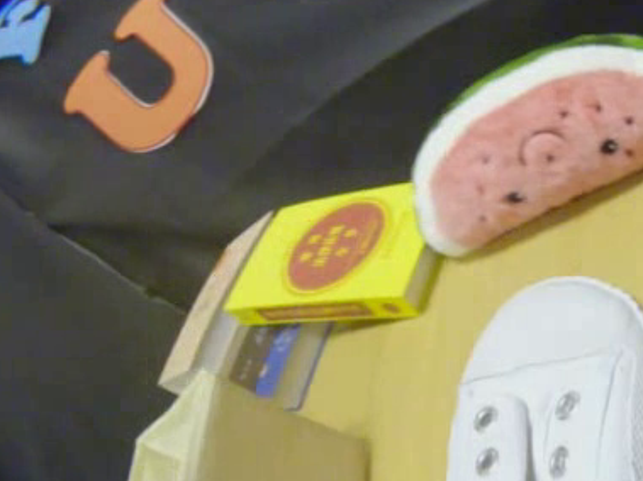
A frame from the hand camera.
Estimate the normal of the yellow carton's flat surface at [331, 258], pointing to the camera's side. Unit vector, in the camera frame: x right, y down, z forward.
(-0.58, -0.59, -0.56)
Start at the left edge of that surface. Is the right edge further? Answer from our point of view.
No.
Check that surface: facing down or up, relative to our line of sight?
Up.
